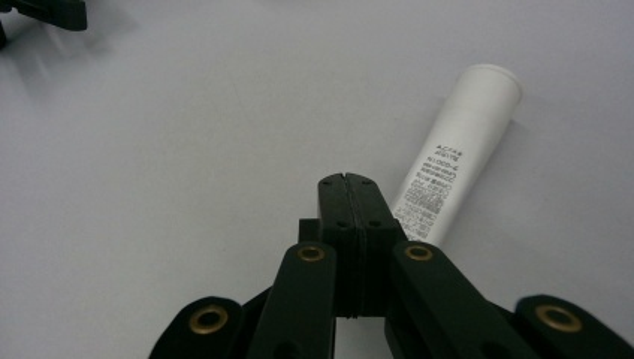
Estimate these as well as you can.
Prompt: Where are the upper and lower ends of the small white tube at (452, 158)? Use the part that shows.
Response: (500, 68) and (409, 238)

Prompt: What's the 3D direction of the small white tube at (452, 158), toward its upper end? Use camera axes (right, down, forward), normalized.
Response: x=0.53, y=-0.82, z=0.23

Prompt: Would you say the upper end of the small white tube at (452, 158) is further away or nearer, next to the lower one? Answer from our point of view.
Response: Further away

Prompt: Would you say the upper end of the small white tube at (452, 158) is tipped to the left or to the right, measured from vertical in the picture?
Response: To the right

